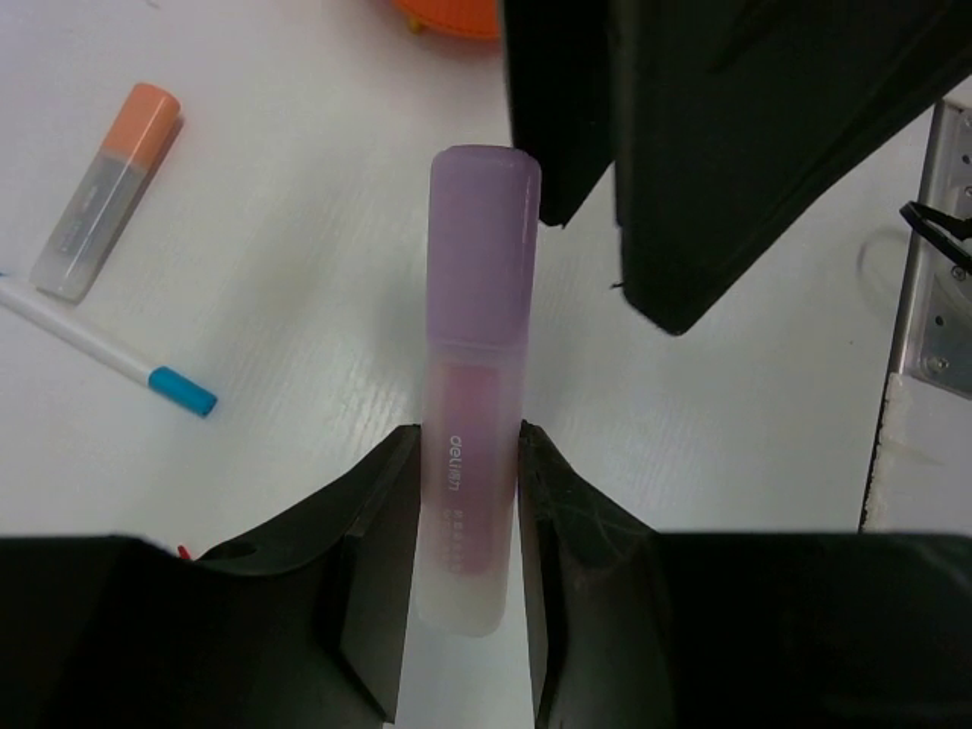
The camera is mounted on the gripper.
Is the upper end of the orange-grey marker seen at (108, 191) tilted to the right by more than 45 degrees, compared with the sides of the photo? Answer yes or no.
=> No
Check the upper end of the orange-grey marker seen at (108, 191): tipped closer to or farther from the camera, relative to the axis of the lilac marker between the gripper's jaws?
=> Farther
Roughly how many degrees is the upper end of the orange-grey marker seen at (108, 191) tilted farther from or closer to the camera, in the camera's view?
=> 8 degrees farther
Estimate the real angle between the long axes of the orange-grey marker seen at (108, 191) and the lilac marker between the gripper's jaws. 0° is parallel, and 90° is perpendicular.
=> 32 degrees
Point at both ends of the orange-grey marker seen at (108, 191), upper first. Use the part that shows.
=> (164, 90) and (51, 293)
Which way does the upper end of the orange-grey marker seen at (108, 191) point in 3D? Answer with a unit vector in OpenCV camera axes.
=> (0.39, -0.91, 0.14)
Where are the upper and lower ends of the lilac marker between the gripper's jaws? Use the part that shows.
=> (484, 146) and (464, 634)
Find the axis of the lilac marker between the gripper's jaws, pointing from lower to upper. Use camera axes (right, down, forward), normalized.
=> (0.04, -0.96, -0.27)
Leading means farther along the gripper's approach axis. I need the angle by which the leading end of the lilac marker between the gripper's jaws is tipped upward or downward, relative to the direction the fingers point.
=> 56 degrees up
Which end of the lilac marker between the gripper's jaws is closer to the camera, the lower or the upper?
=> Upper
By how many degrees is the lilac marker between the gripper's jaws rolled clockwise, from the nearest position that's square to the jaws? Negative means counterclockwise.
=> 4
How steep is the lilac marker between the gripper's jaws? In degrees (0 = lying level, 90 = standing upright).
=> 27 degrees
